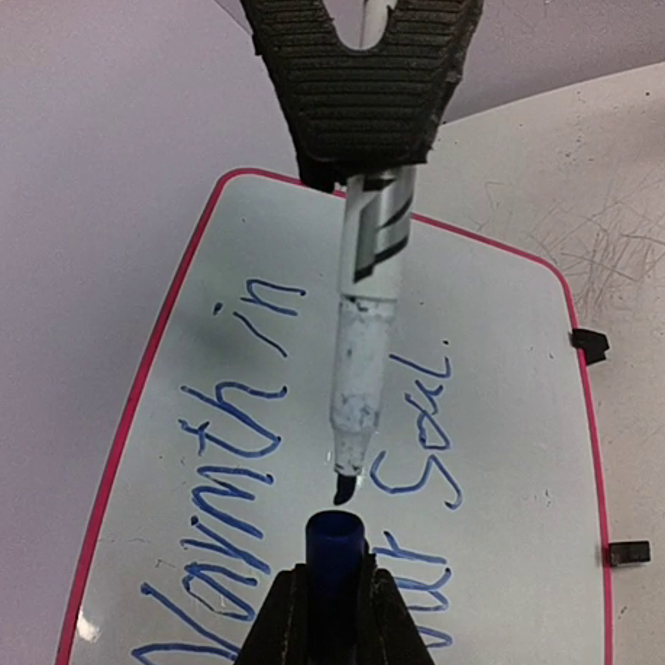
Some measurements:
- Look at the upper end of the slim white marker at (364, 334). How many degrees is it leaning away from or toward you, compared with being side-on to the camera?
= Toward me by 16 degrees.
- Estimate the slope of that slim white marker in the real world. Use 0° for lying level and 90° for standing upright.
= 36 degrees.
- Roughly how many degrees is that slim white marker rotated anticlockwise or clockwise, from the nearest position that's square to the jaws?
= Clockwise by 6 degrees.
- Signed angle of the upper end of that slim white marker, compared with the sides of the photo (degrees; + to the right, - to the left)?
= 6
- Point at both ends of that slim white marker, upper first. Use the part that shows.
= (381, 163) and (344, 504)
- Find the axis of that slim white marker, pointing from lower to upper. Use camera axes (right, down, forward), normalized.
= x=0.09, y=-0.97, z=-0.24
